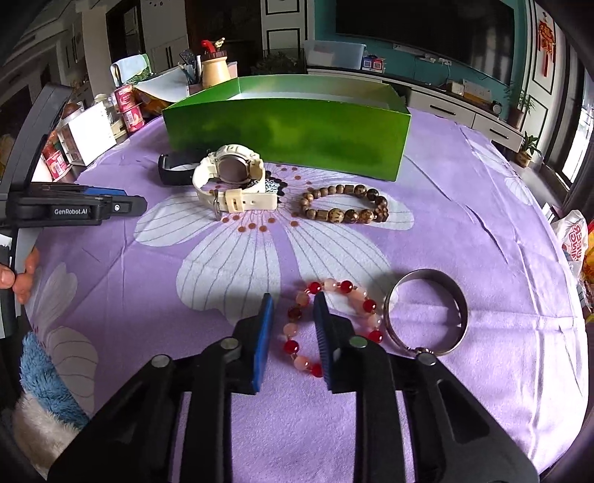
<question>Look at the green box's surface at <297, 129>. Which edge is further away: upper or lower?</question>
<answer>Lower.</answer>
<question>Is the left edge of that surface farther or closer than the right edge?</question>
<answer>Farther.</answer>
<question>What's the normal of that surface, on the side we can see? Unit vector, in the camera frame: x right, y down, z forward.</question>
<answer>[-0.27, 0.74, -0.62]</answer>
